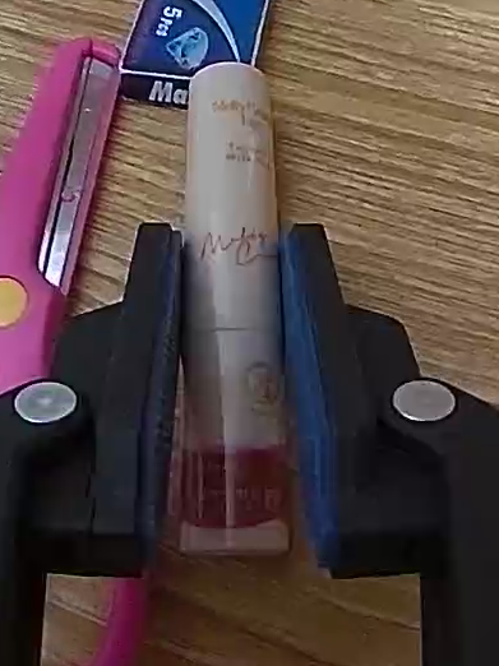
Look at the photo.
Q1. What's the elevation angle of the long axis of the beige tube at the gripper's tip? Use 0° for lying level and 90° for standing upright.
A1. 1 degree

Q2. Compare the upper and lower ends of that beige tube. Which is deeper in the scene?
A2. the upper end

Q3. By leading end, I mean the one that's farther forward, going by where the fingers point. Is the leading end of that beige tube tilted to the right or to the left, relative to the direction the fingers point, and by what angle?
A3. to the right by 1 degree

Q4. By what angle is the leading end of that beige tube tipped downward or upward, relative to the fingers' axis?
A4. upward by 36 degrees

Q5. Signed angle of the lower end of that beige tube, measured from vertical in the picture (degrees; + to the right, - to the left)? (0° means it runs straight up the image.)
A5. 0

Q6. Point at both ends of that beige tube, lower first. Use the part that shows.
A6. (233, 554) and (233, 63)

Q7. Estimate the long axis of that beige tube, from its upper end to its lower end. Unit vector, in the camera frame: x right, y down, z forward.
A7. (0.01, 0.94, -0.33)

